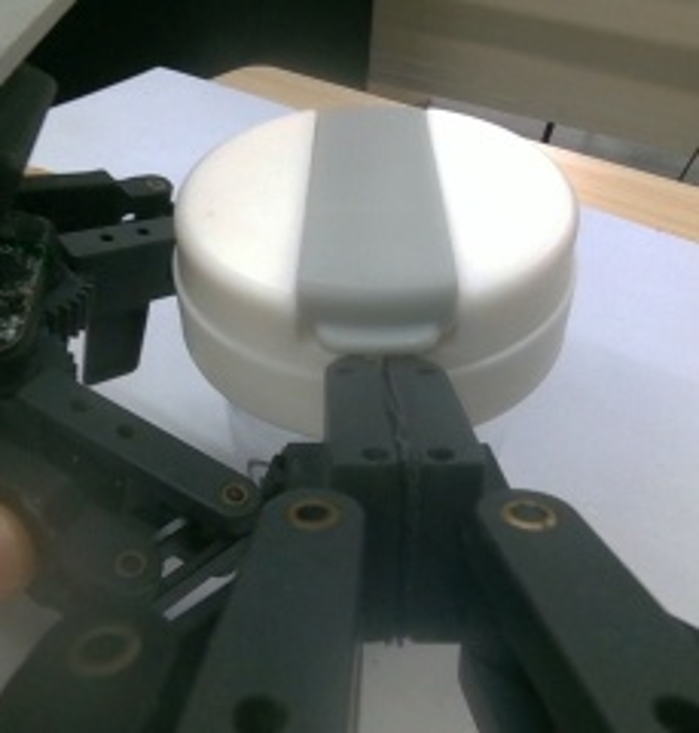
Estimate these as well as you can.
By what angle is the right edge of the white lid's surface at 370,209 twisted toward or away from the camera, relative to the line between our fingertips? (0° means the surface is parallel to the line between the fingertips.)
Toward by 2°.
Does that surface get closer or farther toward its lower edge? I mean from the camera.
Closer.
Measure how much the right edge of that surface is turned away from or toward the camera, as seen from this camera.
Away by 2°.
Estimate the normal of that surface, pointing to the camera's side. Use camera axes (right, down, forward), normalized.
(0.01, -0.72, -0.70)
